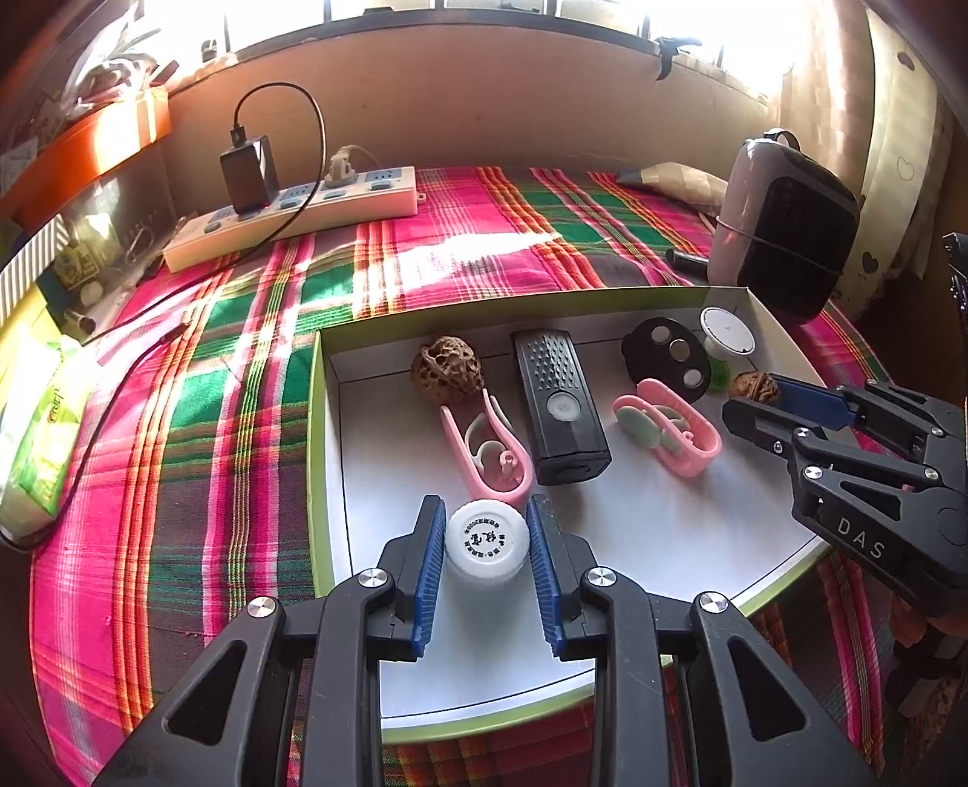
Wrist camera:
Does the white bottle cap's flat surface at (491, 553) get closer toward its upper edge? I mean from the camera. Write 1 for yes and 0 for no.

0

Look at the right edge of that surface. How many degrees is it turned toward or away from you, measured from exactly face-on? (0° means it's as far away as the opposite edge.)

away by 4 deg

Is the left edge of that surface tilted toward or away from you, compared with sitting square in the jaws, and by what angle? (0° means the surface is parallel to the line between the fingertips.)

toward by 2 deg

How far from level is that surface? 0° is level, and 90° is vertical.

1 deg

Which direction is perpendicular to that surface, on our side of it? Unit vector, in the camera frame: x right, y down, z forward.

[0.05, -0.62, -0.78]

